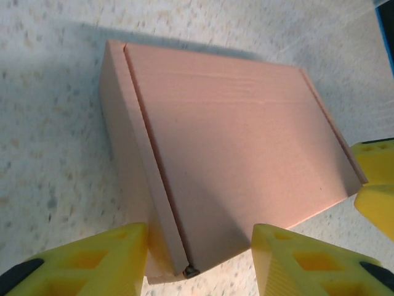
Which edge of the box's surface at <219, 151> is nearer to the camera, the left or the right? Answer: left
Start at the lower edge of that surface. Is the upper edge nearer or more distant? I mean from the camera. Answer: more distant
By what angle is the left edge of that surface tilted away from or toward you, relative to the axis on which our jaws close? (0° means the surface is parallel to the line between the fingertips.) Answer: 30 deg toward
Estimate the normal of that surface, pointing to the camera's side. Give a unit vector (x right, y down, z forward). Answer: [0.48, -0.40, -0.78]
